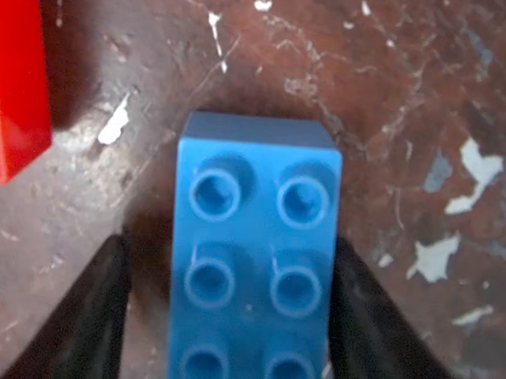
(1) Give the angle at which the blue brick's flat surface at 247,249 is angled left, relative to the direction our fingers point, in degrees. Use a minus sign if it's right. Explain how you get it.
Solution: Normal (right, down, forward): [0.04, 0.36, -0.93]
Fingers: [-0.07, -0.74, 0.67]
Result: 3
